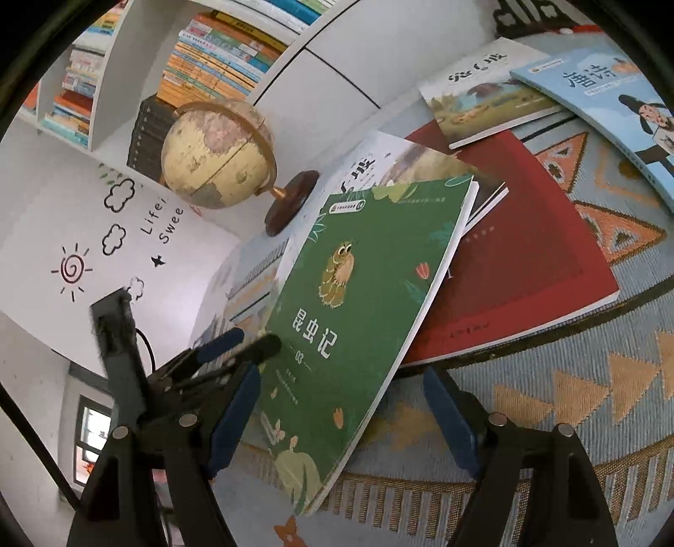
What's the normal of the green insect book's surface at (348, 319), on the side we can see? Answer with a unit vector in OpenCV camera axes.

x=-0.75, y=-0.40, z=-0.53

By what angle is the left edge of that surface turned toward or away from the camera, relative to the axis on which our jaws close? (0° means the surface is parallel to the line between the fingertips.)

48° away from the camera

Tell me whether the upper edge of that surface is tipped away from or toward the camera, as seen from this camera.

away from the camera

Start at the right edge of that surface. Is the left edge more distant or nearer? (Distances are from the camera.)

more distant

